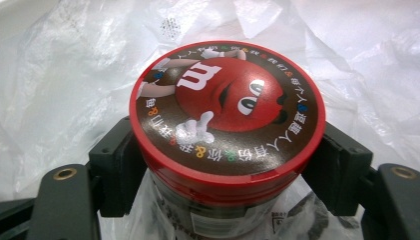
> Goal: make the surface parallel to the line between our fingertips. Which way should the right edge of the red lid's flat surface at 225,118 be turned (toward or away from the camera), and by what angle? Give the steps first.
Normal (right, down, forward): (0.03, -0.60, -0.80)
Line between the fingertips: (1.00, 0.01, 0.02)
Result: Turn it toward the camera by 1 degree.
